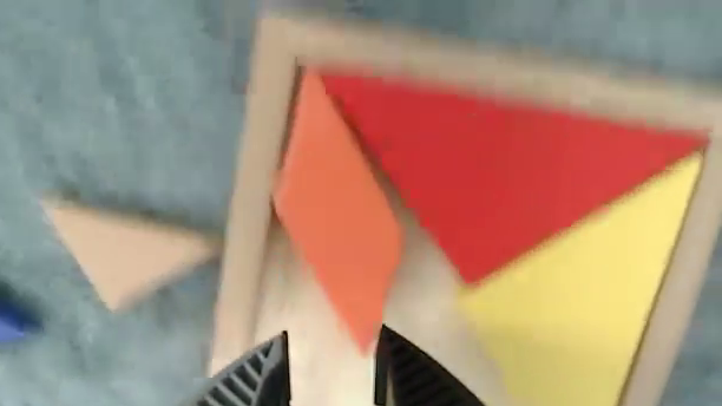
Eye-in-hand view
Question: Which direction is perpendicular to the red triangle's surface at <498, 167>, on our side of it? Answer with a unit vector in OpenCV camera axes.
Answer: [0.00, 0.05, -1.00]

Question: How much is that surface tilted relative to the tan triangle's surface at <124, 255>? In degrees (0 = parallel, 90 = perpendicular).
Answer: 2°.

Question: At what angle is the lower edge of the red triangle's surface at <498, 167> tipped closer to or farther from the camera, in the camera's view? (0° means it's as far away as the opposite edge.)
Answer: 0°.

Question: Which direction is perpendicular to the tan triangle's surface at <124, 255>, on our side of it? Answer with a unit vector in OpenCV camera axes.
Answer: [0.03, 0.07, -1.00]

